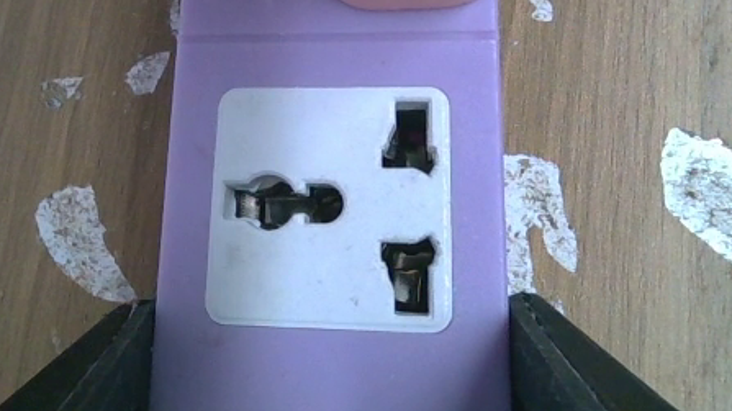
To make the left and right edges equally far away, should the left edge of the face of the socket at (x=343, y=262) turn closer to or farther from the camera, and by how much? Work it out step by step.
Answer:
Normal (right, down, forward): (-0.05, -0.10, -0.99)
Result: turn it closer to the camera by 5 degrees
